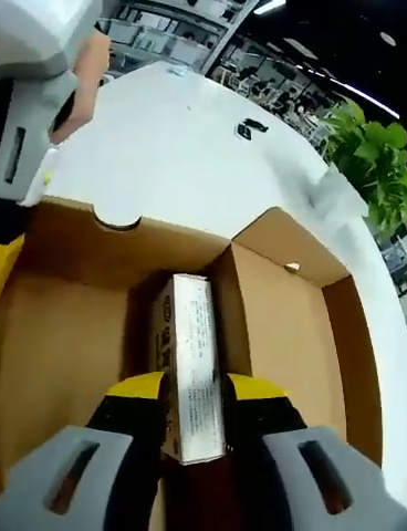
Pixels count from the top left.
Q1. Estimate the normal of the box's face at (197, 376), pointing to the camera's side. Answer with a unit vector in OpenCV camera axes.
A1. [0.44, -0.53, -0.72]

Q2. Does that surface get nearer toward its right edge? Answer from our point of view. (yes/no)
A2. No

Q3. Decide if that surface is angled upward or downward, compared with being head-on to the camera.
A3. Up

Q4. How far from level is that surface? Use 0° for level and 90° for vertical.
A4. 3 degrees

